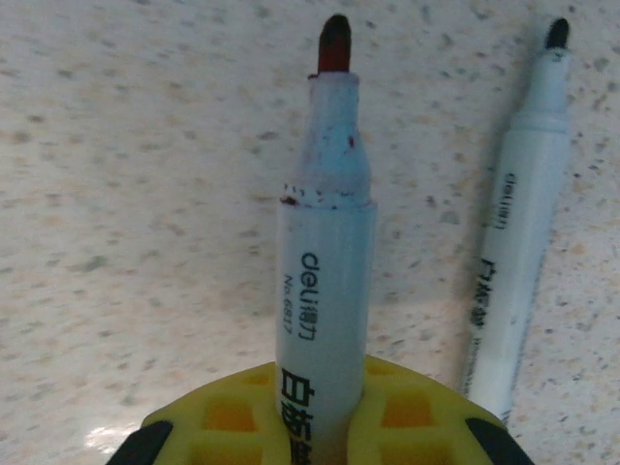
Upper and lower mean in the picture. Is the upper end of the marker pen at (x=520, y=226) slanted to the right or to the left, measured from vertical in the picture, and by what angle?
12 degrees to the right

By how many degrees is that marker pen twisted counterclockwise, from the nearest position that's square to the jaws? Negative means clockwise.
-9

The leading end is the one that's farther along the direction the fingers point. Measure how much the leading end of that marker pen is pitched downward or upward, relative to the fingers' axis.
71 degrees upward

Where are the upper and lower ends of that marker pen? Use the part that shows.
(x=564, y=18) and (x=479, y=412)

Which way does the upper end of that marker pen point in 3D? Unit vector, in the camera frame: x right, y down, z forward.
[0.14, -0.98, -0.12]

